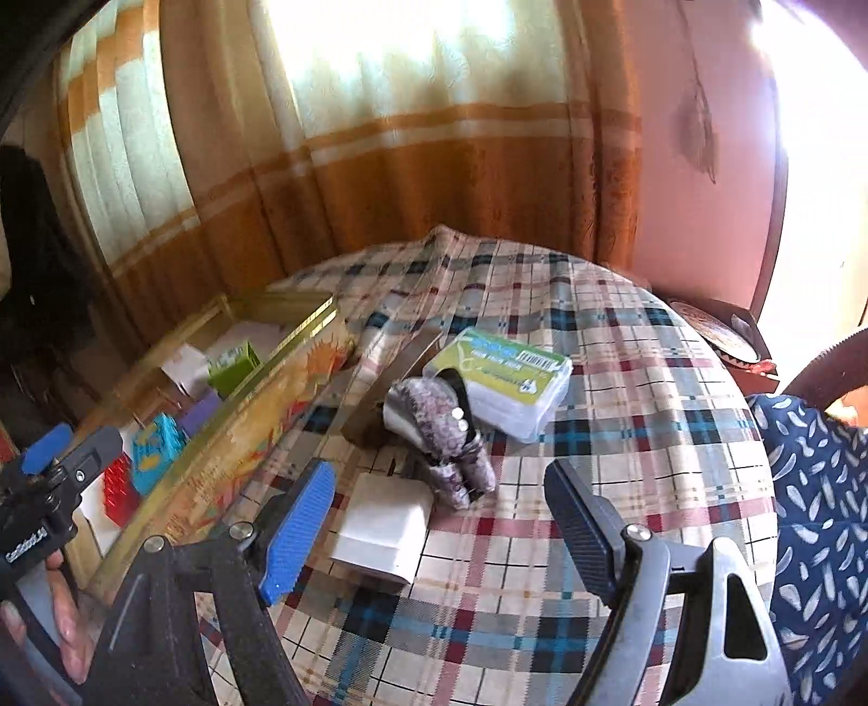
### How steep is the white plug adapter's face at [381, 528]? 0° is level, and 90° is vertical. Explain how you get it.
Normal (right, down, forward): [-0.12, -0.82, -0.56]
Up: [-0.22, -0.76, -0.61]
Result: 7 degrees

